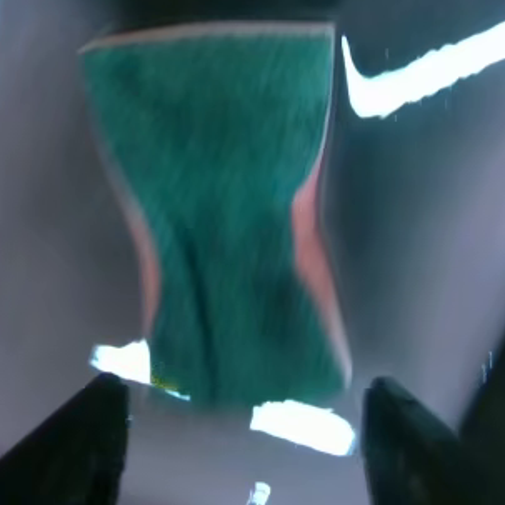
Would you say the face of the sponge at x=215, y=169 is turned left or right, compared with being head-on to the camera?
Left

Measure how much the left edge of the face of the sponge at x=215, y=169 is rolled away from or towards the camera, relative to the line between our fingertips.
5° away

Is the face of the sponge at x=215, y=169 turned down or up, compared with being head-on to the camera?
Down

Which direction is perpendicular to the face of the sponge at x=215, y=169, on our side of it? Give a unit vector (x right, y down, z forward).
(-0.08, 0.39, -0.92)

